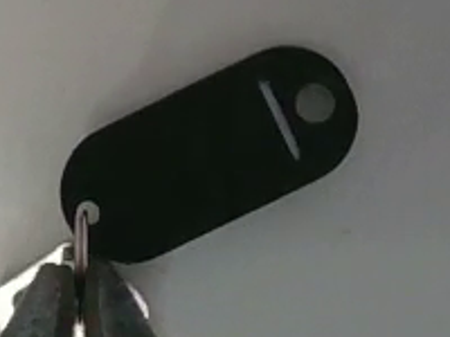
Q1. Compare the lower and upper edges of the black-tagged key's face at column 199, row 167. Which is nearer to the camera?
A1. Upper

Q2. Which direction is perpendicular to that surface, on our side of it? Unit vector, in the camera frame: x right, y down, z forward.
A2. [0.04, 0.19, -0.98]

